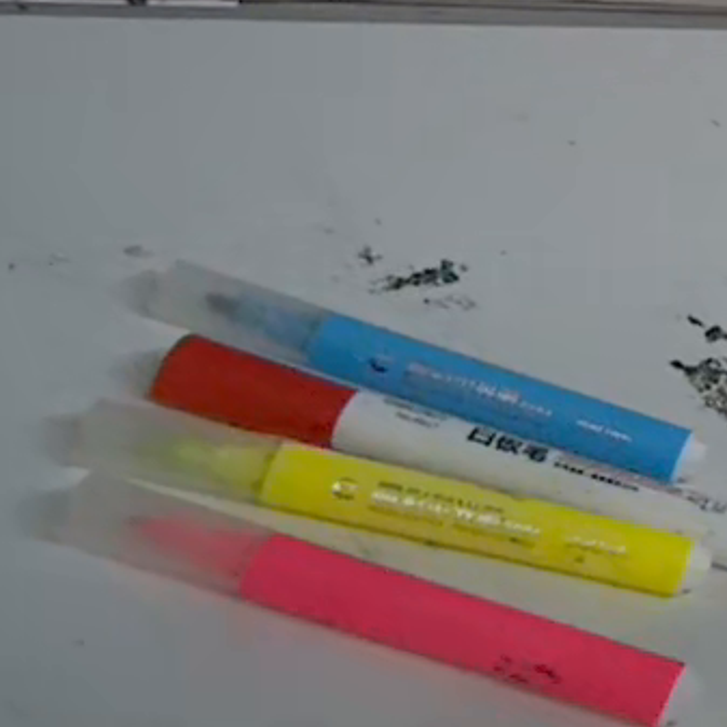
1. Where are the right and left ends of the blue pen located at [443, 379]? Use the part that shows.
[690, 463] and [148, 280]
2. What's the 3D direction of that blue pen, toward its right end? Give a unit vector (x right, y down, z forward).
[0.89, 0.37, -0.28]
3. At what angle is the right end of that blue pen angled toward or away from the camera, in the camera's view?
14° toward.
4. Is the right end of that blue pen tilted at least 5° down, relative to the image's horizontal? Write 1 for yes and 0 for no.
1
